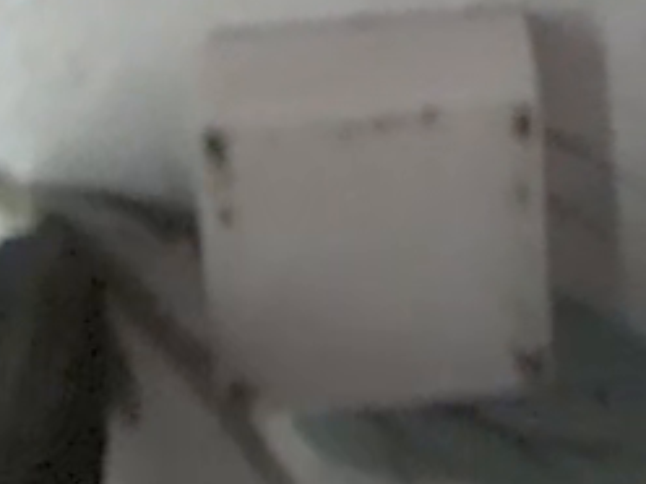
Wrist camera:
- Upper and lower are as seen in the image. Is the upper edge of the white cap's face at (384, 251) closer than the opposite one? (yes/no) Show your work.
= Normal (right, down, forward): (0.01, 0.55, -0.83)
Result: Yes.
